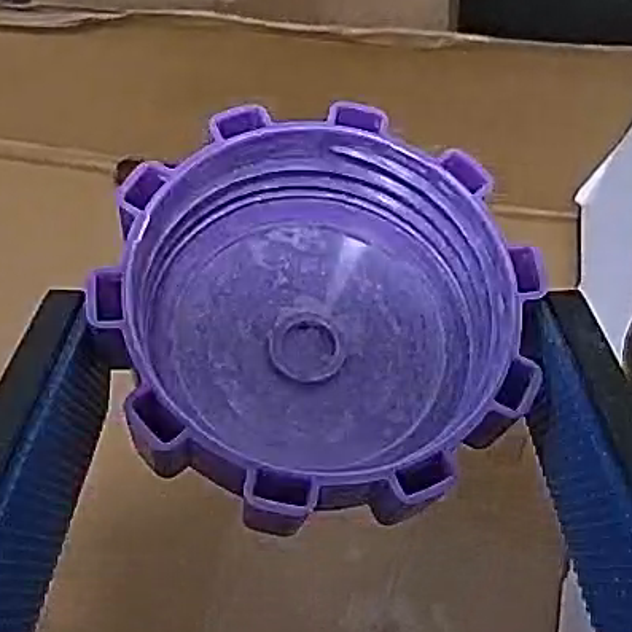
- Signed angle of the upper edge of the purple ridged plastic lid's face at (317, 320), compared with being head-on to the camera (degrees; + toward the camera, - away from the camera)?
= -19
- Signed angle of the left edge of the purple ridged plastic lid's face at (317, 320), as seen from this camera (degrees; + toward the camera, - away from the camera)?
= -1
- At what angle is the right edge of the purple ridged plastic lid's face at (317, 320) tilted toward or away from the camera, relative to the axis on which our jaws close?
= 1 degree toward the camera
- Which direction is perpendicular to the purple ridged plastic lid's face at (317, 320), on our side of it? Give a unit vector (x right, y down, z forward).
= (-0.01, -0.33, -0.94)
